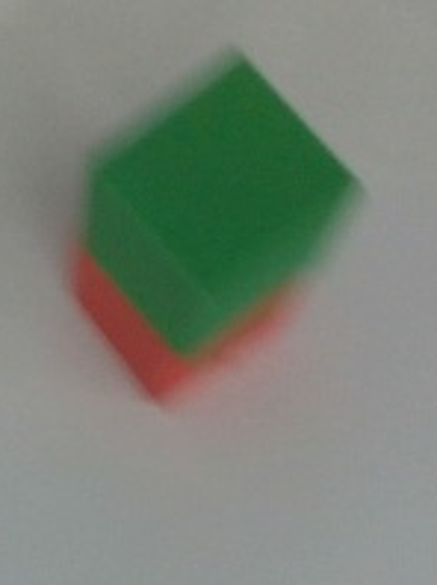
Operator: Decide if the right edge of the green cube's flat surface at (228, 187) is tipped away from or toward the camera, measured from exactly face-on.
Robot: away
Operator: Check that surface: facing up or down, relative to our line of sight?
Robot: up
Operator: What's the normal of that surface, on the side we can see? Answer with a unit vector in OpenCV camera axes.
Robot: [0.17, -0.33, -0.93]
